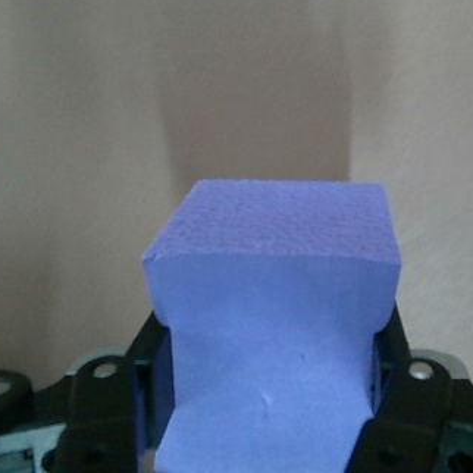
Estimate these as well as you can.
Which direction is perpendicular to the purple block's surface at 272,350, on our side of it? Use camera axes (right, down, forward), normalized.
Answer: [-0.14, 0.35, -0.92]
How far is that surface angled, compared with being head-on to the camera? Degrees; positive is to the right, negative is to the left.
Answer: -5
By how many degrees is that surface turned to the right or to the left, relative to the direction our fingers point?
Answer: 1° to the left
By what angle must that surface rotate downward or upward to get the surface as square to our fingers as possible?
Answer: turn it 5° upward
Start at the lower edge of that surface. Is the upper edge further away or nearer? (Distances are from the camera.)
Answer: nearer
